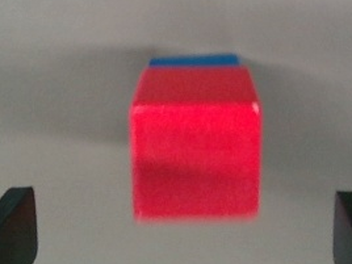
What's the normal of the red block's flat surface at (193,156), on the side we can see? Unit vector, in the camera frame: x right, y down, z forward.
(-0.03, 0.40, -0.92)

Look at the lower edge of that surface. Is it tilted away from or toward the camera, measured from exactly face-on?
away

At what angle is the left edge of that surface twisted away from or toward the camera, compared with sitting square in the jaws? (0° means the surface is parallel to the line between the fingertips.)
3° toward

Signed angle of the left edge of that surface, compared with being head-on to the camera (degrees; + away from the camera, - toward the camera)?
0

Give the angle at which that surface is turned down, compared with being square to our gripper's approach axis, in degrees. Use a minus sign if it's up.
4

